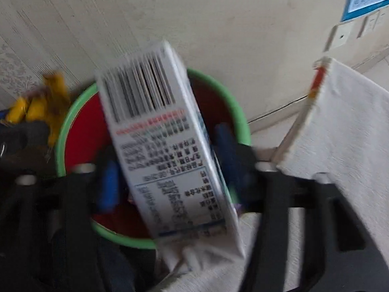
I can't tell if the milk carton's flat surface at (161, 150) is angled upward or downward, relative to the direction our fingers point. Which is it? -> Up
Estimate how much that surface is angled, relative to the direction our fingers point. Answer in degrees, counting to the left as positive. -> 6
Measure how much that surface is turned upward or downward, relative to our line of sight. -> 10 degrees down
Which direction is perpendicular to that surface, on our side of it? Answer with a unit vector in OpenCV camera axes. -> x=0.01, y=0.16, z=-0.99
